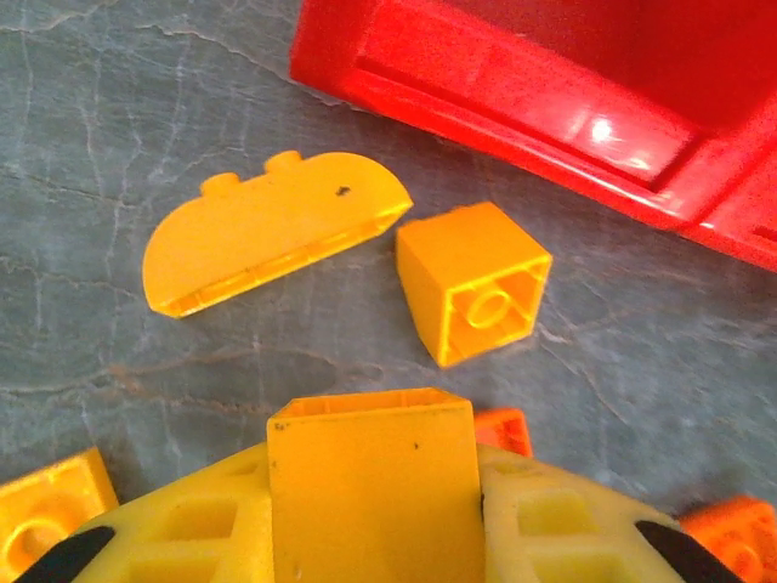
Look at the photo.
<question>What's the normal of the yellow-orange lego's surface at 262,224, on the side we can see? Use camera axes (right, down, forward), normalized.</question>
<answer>[0.24, -0.14, -0.96]</answer>
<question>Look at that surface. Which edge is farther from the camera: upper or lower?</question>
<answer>Upper</answer>
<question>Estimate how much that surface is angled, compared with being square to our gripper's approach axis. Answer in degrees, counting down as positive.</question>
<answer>-34</answer>
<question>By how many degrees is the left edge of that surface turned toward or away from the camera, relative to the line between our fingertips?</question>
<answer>Toward by 14 degrees</answer>
